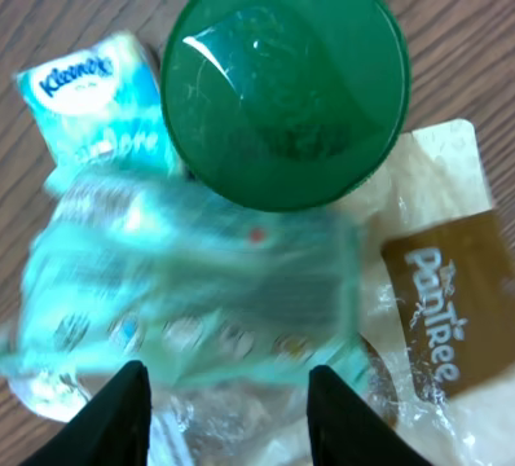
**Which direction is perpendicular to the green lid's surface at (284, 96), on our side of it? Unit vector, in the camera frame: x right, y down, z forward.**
[-0.05, 0.24, -0.97]

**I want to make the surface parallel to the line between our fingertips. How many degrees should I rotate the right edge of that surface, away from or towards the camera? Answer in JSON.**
{"turn": "away", "degrees": 5}

